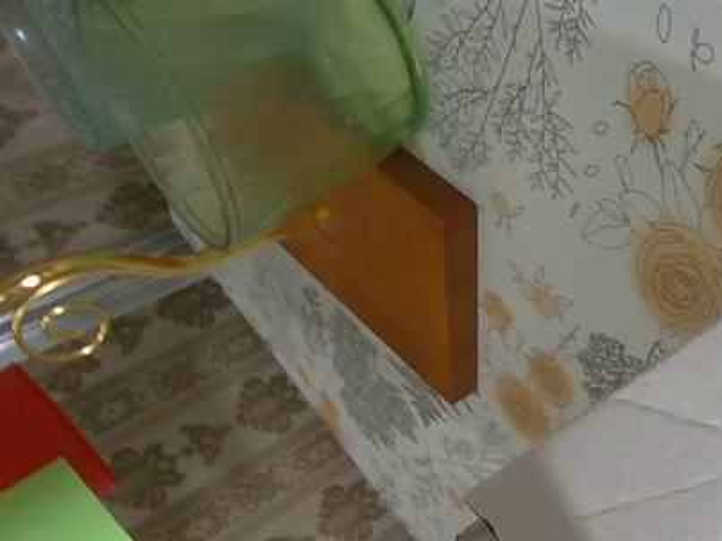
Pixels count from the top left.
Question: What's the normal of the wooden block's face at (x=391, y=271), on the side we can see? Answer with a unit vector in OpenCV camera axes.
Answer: x=-0.82, y=0.44, z=-0.36

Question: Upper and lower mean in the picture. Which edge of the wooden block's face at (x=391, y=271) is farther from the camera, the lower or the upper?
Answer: lower

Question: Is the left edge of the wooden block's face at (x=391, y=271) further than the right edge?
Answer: yes

